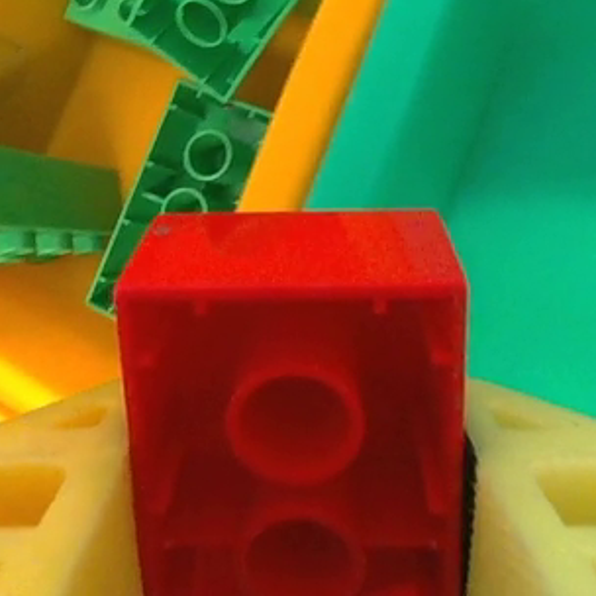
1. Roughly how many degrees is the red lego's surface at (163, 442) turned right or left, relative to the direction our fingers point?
0 degrees
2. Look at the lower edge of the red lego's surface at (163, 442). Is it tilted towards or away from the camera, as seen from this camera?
away
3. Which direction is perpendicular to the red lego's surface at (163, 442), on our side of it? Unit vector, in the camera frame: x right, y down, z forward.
[0.00, 0.40, -0.91]
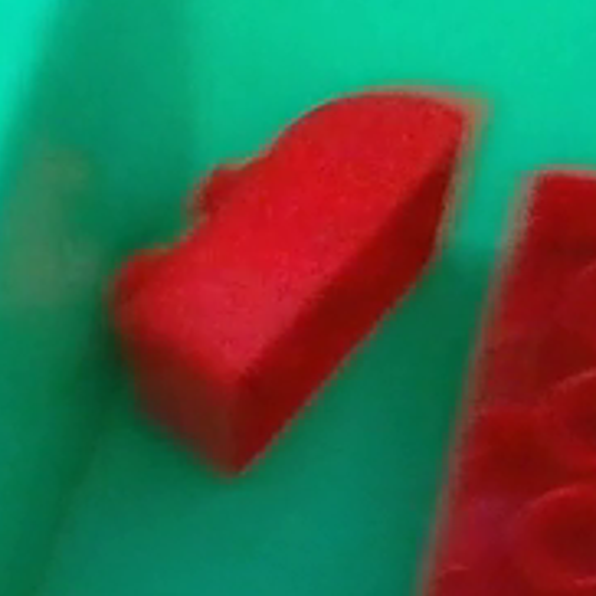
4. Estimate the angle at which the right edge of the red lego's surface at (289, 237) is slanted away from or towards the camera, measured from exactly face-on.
away by 1 degree
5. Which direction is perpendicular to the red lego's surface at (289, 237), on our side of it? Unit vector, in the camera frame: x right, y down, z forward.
[0.02, -0.49, -0.87]
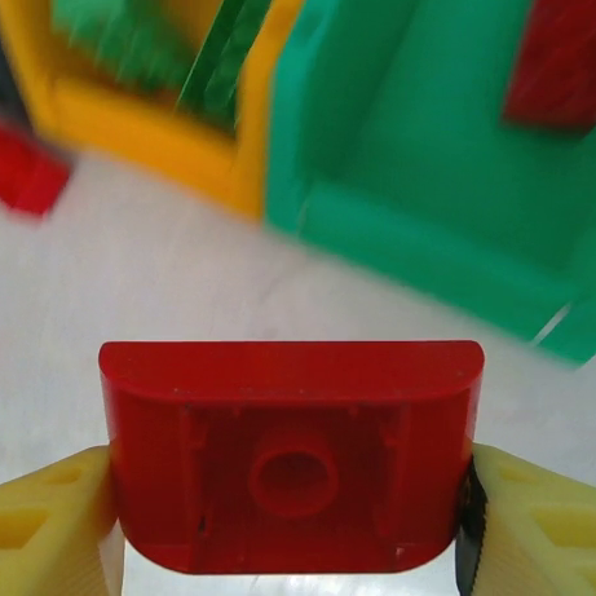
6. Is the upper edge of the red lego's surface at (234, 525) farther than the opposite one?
no
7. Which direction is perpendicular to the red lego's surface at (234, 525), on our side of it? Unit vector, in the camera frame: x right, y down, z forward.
[0.03, 0.36, -0.93]
